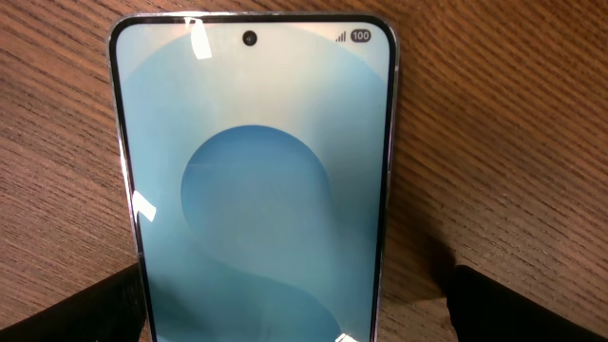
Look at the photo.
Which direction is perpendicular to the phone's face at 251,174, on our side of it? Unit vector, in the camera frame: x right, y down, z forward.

x=0.00, y=0.20, z=-0.98

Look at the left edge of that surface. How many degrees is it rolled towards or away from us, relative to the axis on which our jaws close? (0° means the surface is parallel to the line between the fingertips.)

0 deg

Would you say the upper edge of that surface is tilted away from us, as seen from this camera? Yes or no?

No

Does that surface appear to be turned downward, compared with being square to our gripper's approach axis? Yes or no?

No

